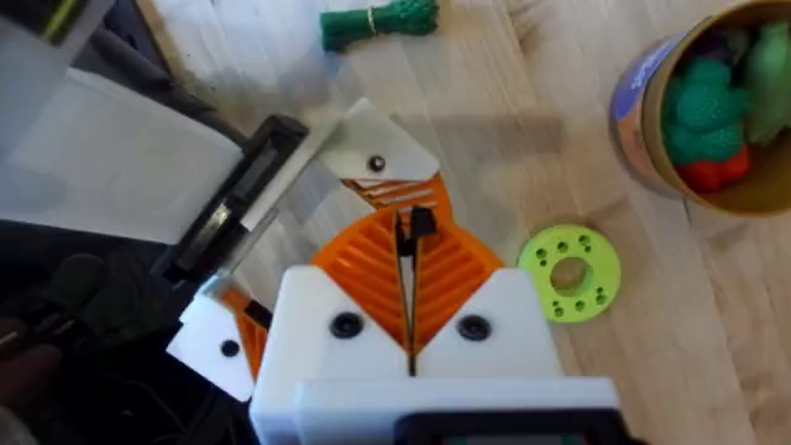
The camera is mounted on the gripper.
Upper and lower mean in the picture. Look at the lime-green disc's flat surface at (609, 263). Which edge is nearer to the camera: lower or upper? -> Upper
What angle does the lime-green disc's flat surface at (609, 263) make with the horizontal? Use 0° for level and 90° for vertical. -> 4 degrees
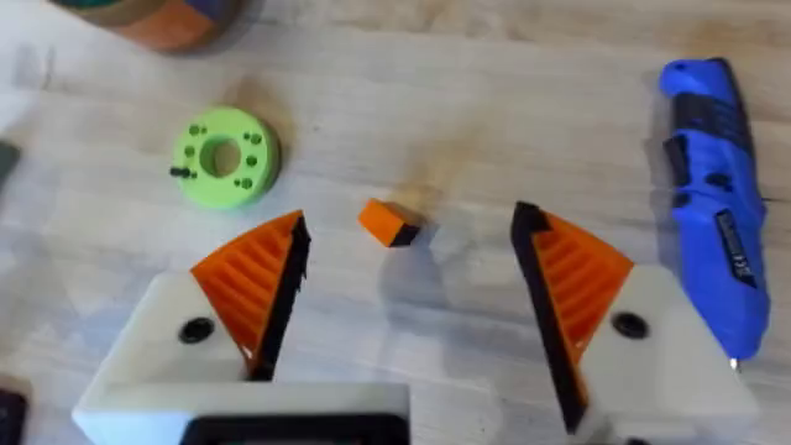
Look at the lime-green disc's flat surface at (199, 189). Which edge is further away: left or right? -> Left
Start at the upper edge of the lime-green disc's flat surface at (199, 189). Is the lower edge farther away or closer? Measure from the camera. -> Closer
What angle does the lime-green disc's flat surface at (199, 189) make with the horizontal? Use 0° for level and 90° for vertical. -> 0 degrees
